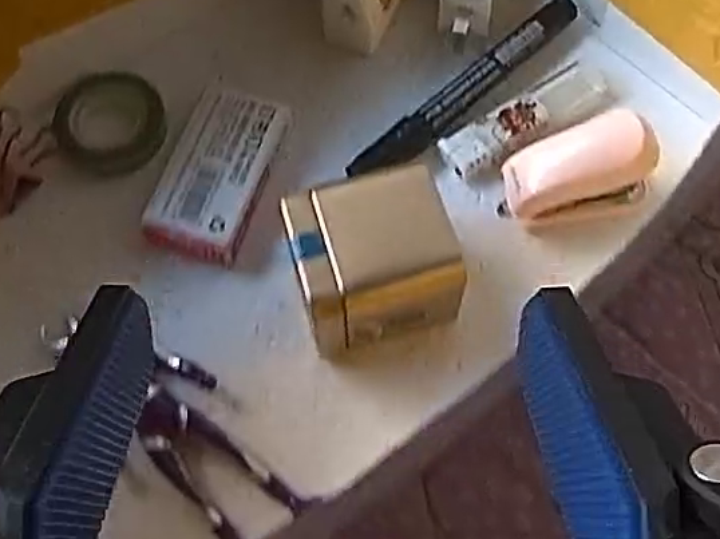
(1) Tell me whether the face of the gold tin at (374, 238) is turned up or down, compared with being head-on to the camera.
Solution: up
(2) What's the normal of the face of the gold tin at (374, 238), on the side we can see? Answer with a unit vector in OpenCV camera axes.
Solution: (0.01, -0.40, -0.92)
